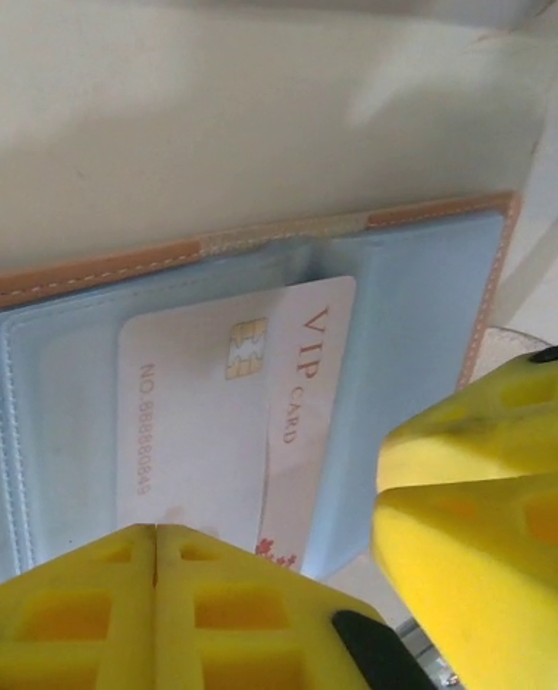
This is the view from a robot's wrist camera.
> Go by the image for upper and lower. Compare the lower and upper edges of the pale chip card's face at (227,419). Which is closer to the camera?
Upper.
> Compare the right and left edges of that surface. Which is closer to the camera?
Left.
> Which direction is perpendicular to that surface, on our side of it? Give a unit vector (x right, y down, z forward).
x=0.68, y=0.36, z=-0.64
